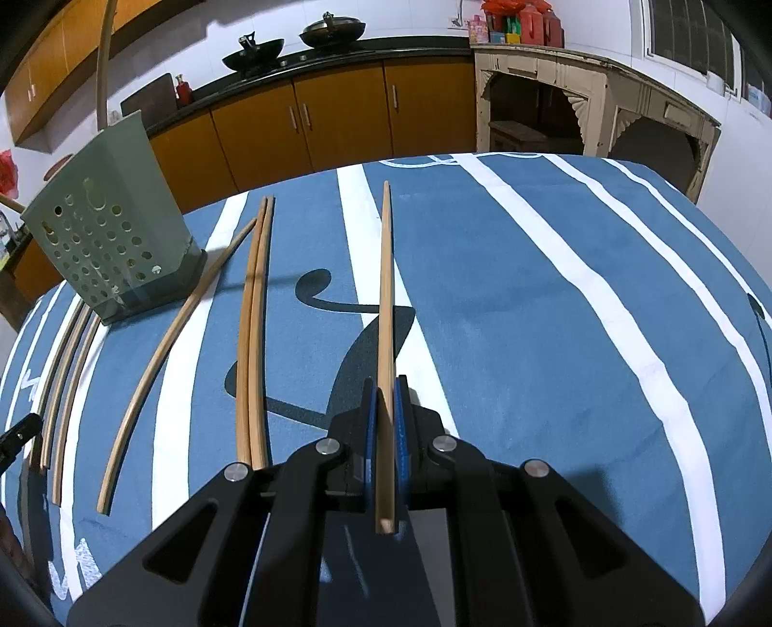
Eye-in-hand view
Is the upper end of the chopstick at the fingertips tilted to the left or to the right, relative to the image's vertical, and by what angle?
0°
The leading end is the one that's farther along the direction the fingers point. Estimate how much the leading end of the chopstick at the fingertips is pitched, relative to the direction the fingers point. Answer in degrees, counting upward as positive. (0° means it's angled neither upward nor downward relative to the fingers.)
33
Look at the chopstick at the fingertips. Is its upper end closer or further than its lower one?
Further
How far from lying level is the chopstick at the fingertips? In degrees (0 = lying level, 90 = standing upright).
2°
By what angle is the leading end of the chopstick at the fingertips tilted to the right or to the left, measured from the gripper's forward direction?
0°
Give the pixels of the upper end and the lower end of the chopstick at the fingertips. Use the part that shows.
(x=387, y=181) and (x=385, y=534)
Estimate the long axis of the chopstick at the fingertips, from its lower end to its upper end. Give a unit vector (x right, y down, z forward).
x=0.01, y=-0.74, z=0.67
